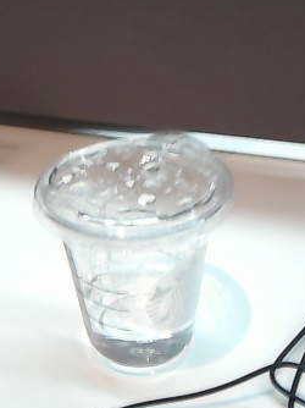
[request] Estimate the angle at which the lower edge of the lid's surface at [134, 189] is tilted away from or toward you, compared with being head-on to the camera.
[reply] 55° toward me
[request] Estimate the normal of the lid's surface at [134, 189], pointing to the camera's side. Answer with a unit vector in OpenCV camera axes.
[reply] [-0.05, -0.80, -0.60]
